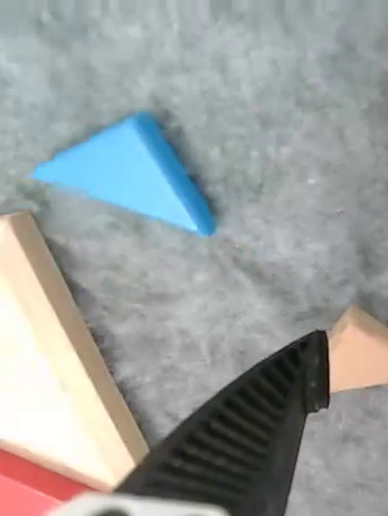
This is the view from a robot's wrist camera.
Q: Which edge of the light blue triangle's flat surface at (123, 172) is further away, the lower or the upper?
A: lower
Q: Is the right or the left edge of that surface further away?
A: left
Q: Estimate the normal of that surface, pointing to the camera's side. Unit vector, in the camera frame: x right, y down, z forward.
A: [-0.36, 0.39, -0.85]
